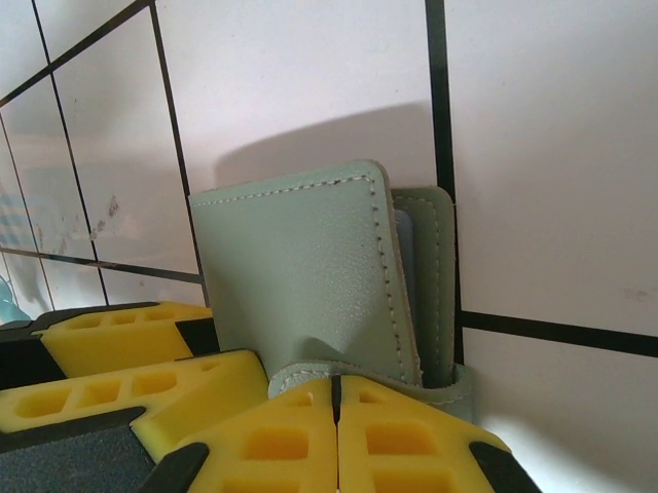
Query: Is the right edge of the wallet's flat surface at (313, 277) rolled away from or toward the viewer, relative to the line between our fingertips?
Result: toward the viewer
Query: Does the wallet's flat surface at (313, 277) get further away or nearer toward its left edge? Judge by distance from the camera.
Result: further away
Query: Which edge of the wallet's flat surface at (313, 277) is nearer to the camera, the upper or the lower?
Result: the upper edge
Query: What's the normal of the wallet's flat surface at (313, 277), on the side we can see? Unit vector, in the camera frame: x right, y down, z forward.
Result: (-0.66, 0.20, -0.72)
